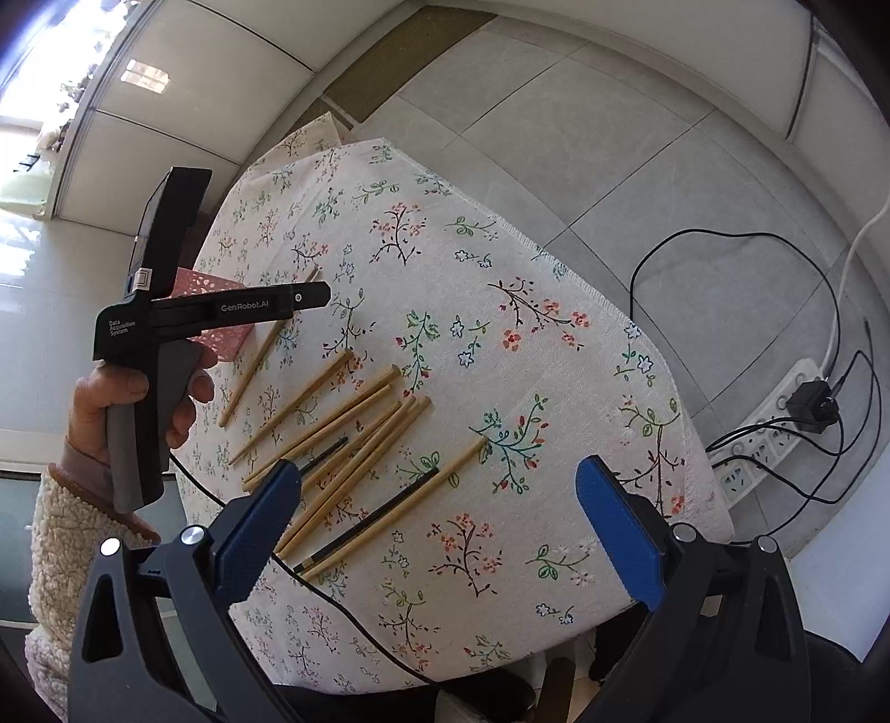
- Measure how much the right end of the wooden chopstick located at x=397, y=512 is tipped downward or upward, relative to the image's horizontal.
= up by 37 degrees
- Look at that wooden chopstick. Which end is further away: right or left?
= left
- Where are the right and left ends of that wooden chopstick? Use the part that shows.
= x=487, y=438 and x=304, y=579
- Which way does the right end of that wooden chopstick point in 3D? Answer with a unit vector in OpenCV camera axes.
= [0.66, -0.69, -0.29]
